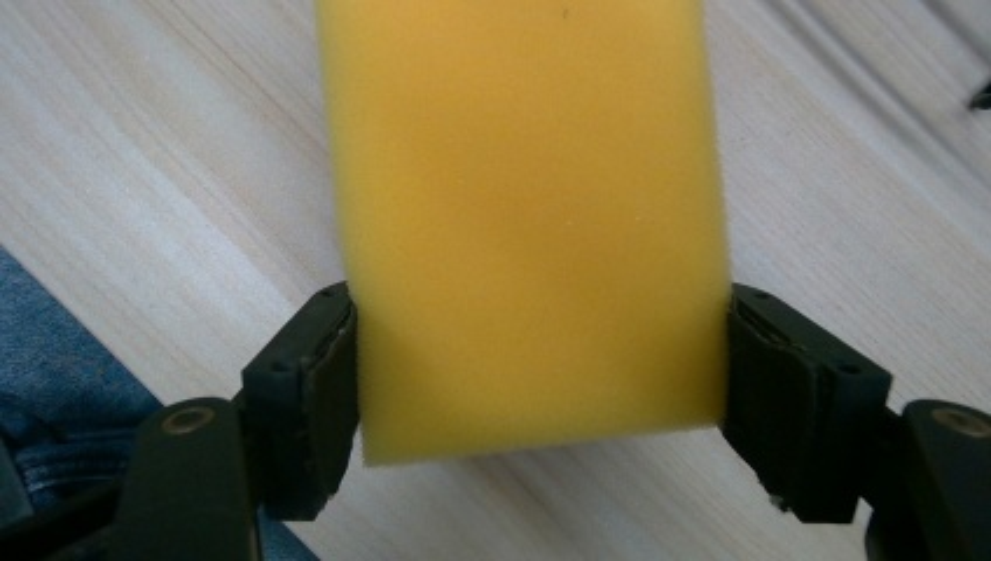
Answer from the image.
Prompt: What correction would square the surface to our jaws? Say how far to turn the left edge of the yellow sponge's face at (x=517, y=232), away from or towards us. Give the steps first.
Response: Normal (right, down, forward): x=0.01, y=0.00, z=-1.00
Line between the fingertips: x=1.00, y=0.01, z=0.01
Result: 0°

